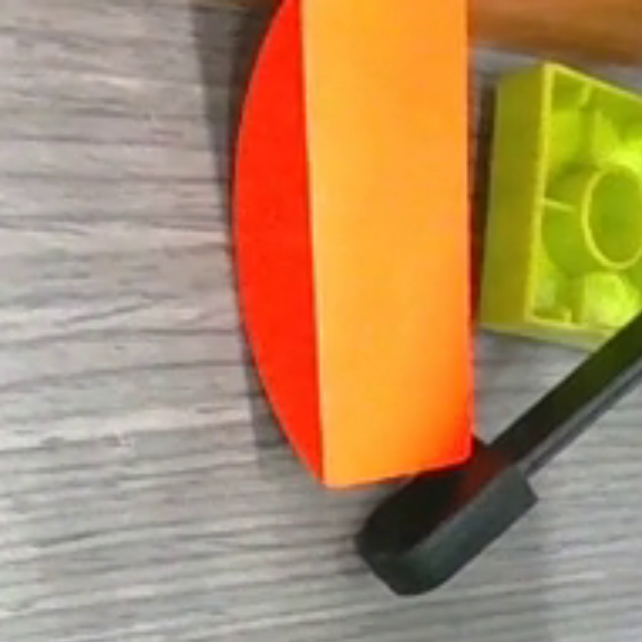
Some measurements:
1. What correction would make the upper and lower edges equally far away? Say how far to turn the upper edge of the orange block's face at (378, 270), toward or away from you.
turn it 1° away from me
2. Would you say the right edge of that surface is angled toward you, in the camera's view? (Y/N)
N
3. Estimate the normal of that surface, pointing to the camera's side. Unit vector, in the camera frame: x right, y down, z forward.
(0.59, 0.04, -0.81)
